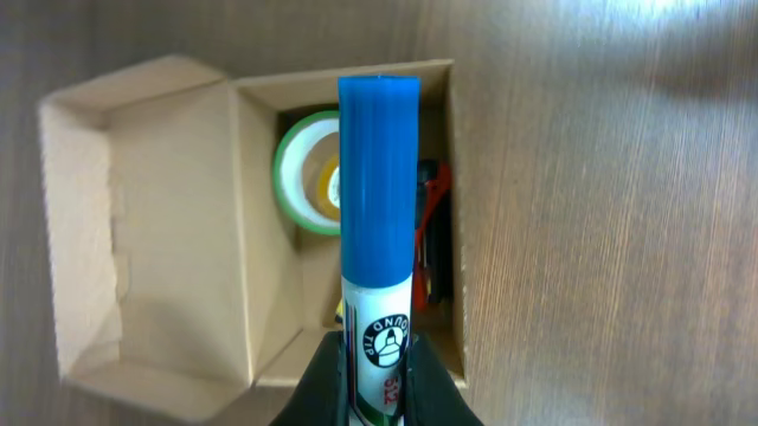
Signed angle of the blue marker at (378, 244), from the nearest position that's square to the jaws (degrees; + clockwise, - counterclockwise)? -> 1
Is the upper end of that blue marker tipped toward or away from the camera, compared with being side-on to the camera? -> Toward
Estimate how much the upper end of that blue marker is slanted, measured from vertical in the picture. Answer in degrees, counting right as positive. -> 1
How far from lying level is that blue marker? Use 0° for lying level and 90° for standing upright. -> 10 degrees
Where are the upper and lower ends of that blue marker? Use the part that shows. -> (381, 76) and (375, 424)
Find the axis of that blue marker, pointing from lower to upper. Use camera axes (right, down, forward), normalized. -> x=0.02, y=-0.98, z=-0.22
